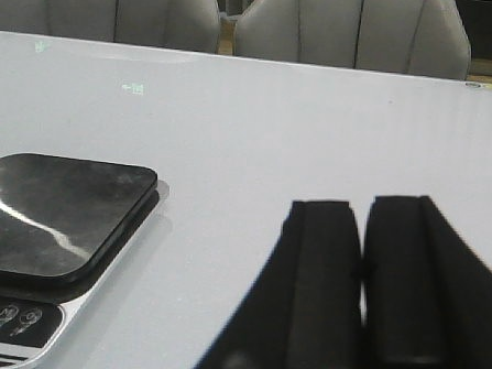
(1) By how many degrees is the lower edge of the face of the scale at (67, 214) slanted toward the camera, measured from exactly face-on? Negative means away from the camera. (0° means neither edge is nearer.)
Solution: 58
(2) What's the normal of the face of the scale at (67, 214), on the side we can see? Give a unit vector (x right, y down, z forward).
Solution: x=0.01, y=-0.86, z=-0.51
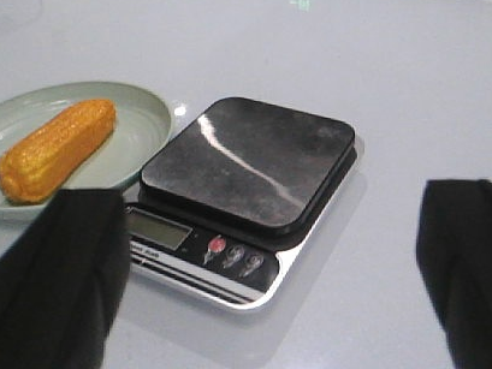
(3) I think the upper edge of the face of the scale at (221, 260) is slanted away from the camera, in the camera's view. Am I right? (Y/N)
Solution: Y
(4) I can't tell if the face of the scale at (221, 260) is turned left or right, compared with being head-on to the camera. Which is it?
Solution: Left.
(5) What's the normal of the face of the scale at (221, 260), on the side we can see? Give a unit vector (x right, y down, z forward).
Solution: x=-0.14, y=-0.72, z=-0.68
